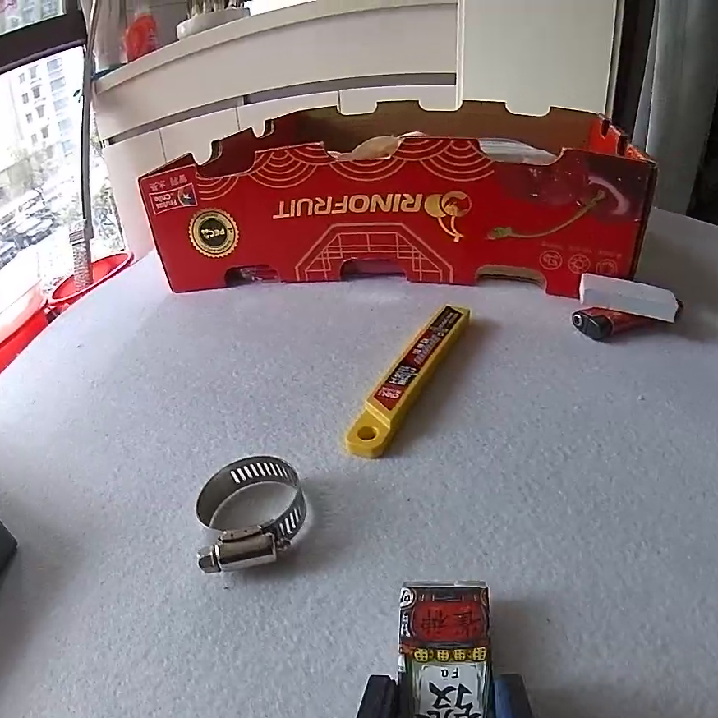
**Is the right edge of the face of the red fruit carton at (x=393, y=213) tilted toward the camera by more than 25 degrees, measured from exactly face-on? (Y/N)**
N

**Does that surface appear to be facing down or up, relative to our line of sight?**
Down

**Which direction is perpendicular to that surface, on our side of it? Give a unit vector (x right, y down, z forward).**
[-0.26, 0.58, -0.77]

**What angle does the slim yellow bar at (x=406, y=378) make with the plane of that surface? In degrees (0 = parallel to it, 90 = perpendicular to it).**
77 degrees

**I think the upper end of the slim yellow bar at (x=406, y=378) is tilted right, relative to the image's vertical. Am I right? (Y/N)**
Y

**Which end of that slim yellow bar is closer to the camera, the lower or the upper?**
Lower

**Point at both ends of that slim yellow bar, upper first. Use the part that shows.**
(x=461, y=304) and (x=354, y=455)

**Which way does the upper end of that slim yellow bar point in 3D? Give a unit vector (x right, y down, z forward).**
[0.46, -0.56, 0.69]

